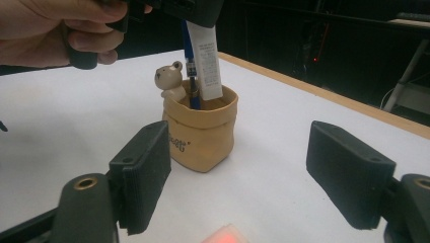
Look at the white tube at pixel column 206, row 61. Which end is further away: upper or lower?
the lower end
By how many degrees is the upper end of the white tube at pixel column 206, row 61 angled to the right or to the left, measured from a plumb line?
to the left by 11°
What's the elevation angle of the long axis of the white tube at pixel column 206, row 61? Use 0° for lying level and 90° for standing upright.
79°
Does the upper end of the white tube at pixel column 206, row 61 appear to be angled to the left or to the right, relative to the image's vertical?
to the left
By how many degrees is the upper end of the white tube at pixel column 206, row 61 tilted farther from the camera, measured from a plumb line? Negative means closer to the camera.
3
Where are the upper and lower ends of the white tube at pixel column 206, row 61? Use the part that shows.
column 200, row 19 and column 212, row 99
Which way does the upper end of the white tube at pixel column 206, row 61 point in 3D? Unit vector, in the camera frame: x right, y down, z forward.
[-0.13, -0.85, -0.50]
